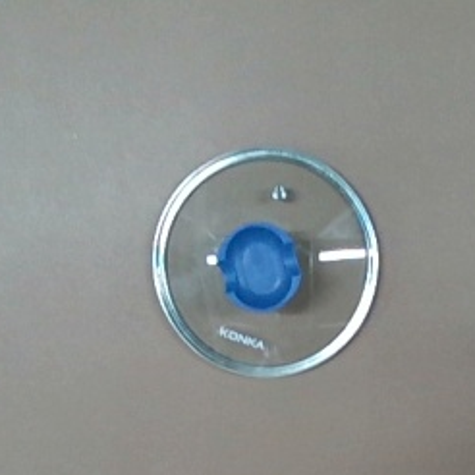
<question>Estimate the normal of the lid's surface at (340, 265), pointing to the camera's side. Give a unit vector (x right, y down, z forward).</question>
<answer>[-0.12, -0.02, -0.99]</answer>
